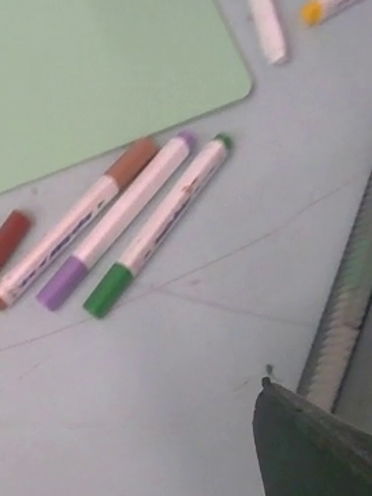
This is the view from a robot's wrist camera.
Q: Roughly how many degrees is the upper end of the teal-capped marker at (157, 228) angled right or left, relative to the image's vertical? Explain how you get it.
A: Ends: upper (228, 136); lower (90, 314)
Result: Right by 38°
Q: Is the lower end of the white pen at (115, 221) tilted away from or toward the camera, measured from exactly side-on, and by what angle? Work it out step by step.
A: Ends: lower (43, 305); upper (190, 133)
Axis, upper to lower (right, down, forward): (-0.60, 0.73, -0.32)
Result: Toward the camera by 17°
